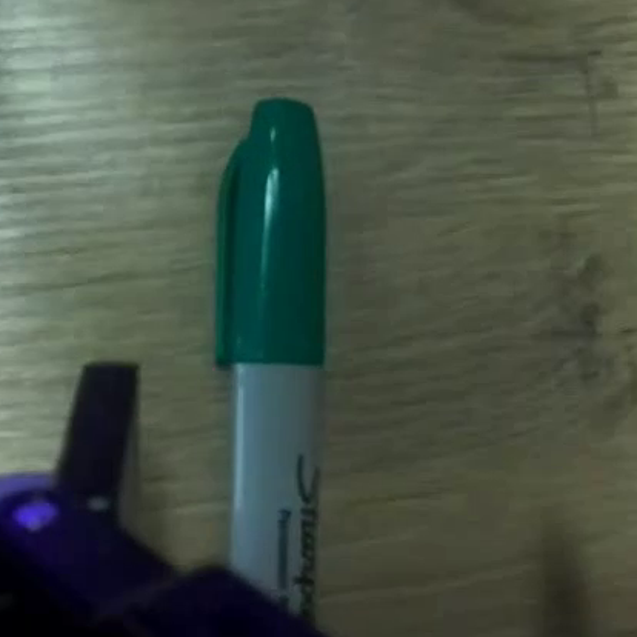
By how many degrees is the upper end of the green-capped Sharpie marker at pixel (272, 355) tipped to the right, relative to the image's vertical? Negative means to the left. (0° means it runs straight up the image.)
-2

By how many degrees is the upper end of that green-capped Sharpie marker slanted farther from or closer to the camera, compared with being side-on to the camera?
Farther from the camera by 3°.

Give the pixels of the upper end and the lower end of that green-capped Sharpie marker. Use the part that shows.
(266, 99) and (279, 617)

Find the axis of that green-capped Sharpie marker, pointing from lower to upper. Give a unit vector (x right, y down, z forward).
[-0.03, -1.00, 0.08]

